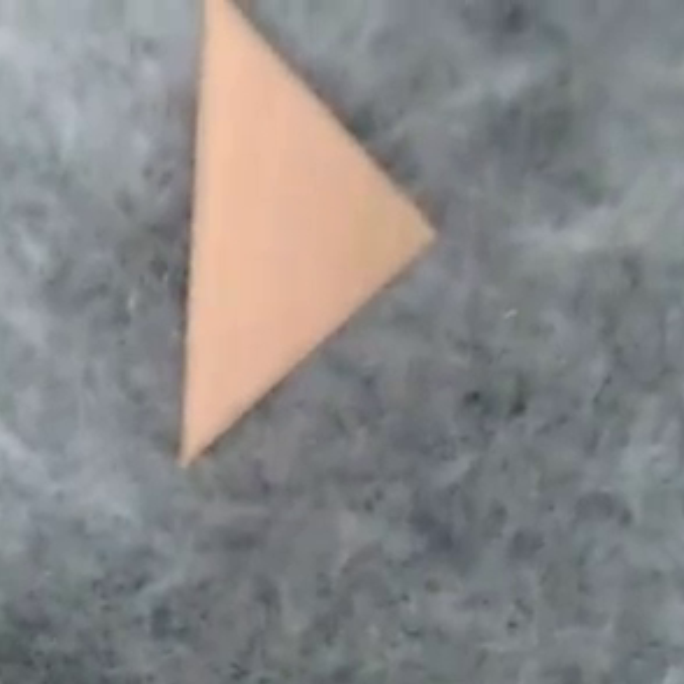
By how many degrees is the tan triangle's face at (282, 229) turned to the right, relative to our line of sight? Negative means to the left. 9
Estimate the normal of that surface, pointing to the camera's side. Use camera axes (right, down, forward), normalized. [0.22, -0.05, -0.98]
